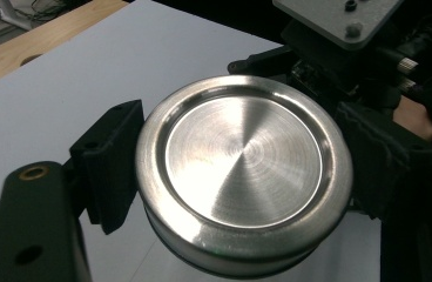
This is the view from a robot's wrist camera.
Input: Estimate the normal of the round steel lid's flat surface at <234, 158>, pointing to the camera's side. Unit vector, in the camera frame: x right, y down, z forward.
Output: (0.00, -0.49, -0.87)
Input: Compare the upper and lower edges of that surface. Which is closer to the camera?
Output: Lower.
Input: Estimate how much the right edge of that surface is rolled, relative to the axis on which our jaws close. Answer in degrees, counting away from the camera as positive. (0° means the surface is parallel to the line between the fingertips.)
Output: 1
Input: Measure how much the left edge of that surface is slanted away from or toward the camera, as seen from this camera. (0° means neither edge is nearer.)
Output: Toward by 4°.
